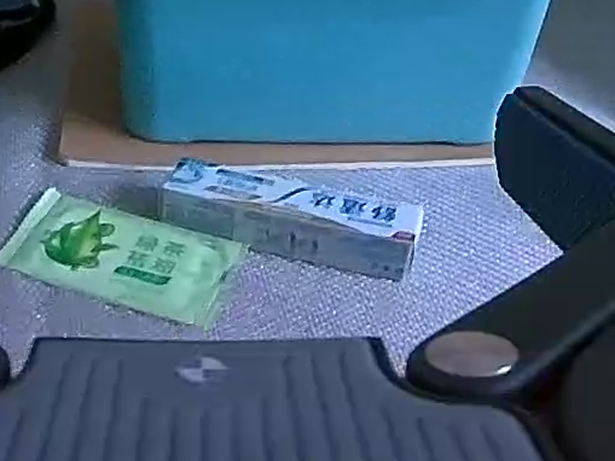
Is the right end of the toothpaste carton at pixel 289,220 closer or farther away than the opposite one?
closer
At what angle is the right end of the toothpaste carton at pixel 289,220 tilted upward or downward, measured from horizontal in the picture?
14° down
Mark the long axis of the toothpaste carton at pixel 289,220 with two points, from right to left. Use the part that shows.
415,251 and 163,186
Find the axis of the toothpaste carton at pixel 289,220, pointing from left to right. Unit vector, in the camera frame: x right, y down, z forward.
(0.96, 0.26, -0.13)
